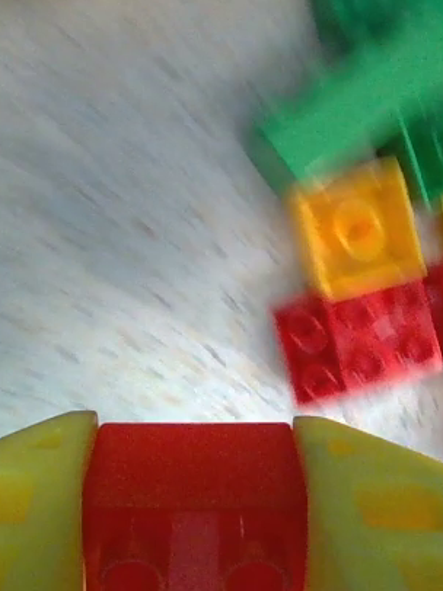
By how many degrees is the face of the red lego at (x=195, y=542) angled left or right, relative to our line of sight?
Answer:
0°
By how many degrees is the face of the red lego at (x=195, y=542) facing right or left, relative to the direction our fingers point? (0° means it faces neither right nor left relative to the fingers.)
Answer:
1° right
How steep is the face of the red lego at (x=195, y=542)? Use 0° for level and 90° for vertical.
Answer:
5°
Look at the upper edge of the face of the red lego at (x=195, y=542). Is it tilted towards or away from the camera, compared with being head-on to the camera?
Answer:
towards
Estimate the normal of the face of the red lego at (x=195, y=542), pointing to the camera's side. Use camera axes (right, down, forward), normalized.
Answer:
[0.05, 0.08, -1.00]
